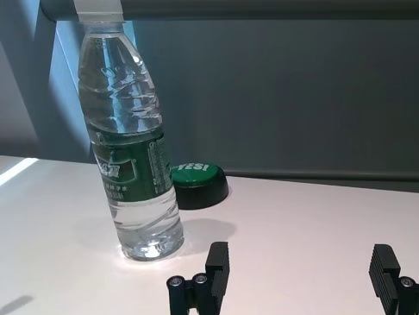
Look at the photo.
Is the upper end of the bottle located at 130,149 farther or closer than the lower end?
Closer.

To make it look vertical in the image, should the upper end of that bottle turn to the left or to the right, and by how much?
Turn it 14 degrees right.

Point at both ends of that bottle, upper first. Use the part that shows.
100,23 and 156,258

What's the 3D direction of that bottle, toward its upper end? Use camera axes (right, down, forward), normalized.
(-0.11, -0.94, -0.31)

